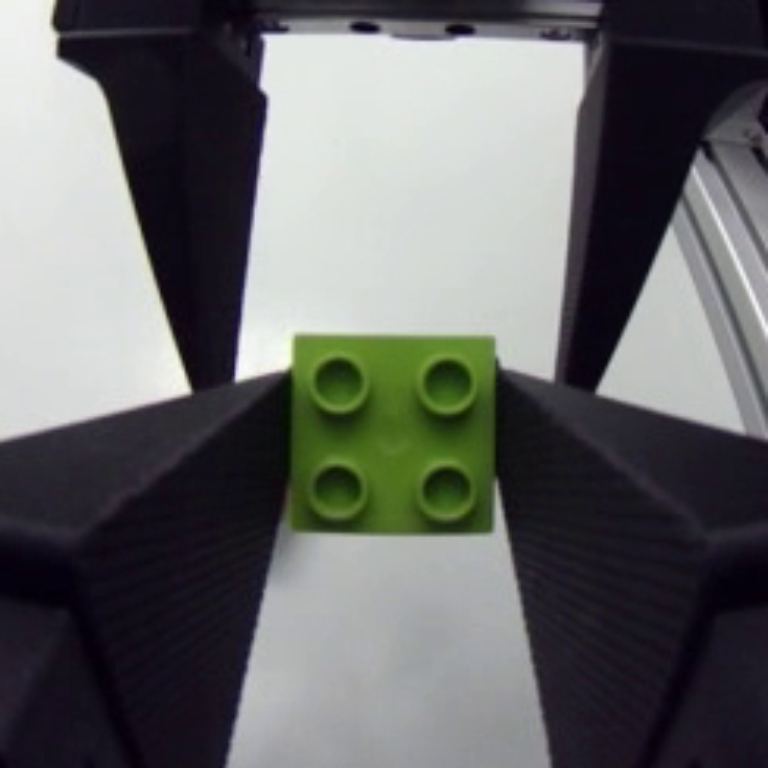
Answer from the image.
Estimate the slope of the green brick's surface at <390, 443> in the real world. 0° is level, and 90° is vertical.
36 deg
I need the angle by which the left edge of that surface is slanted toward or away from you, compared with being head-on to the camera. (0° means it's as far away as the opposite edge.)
2 deg away
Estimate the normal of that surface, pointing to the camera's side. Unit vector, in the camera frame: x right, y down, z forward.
[-0.04, 0.00, -1.00]
